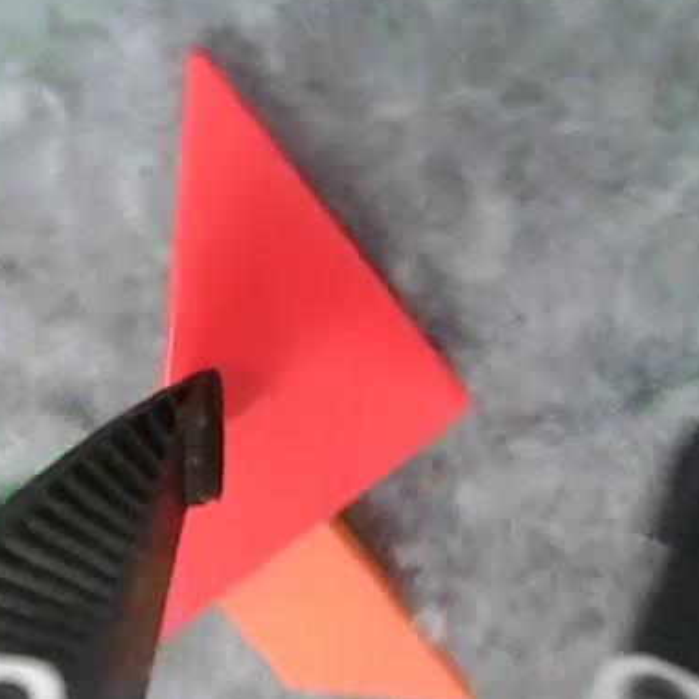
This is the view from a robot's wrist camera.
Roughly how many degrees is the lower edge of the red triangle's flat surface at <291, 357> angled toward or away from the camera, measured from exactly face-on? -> Away from the camera by 27°
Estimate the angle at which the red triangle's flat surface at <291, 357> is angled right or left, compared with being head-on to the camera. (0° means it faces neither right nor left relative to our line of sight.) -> Right by 5°
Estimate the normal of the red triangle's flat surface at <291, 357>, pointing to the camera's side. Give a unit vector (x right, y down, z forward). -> [0.14, 0.45, -0.88]
